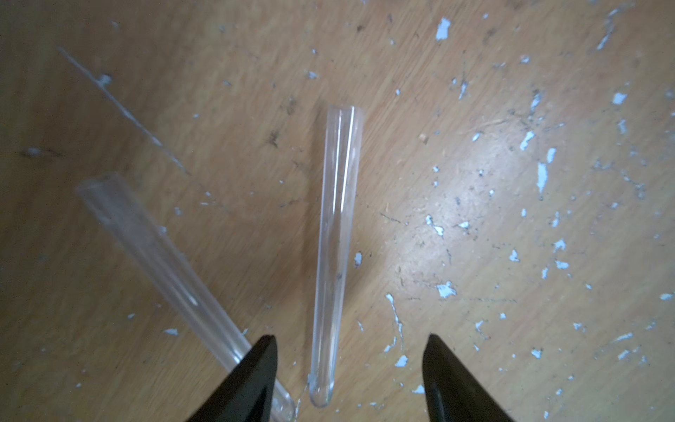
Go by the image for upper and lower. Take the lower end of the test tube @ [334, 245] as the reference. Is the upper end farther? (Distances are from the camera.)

nope

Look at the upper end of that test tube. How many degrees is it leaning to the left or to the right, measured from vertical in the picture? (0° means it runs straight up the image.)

right by 5 deg

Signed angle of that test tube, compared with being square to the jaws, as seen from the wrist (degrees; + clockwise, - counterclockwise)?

6

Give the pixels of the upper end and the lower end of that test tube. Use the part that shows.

[345, 105] and [321, 407]

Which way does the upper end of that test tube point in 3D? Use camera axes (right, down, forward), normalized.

[0.09, -0.97, -0.24]

